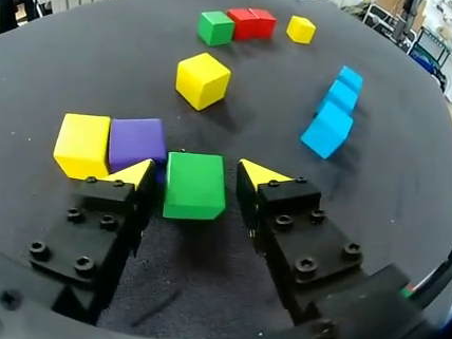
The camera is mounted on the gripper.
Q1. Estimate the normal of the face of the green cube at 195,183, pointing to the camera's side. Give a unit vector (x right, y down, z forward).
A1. (0.24, -0.43, -0.87)

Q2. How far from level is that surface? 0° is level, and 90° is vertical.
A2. 1°

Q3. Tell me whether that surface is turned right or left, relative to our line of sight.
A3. Right

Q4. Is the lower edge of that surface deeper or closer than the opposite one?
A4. Closer

